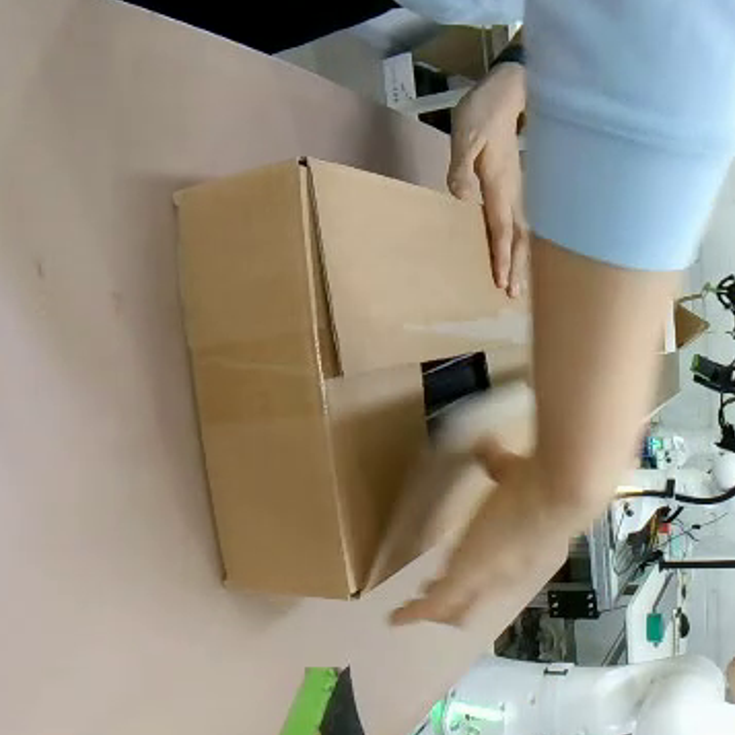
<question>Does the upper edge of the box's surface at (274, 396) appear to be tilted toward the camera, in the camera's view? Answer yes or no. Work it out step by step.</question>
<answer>Normal (right, down, forward): x=-0.54, y=0.11, z=-0.83
Result: yes</answer>
